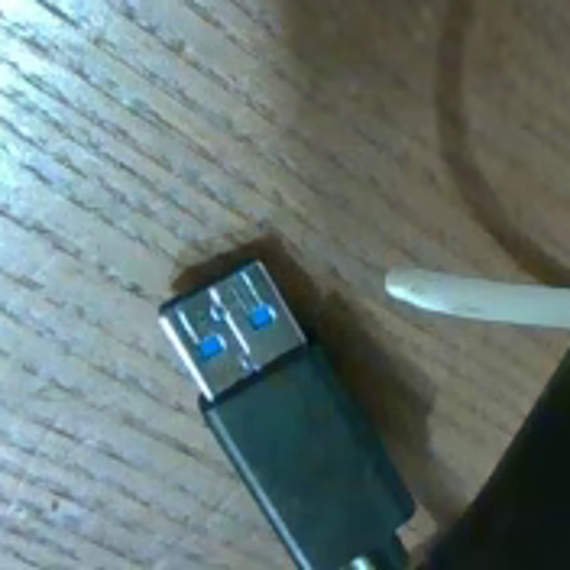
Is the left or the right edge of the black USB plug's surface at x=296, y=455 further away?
the right edge
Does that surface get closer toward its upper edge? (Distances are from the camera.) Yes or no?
yes
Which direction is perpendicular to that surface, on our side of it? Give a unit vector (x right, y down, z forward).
(0.18, 0.28, -0.94)
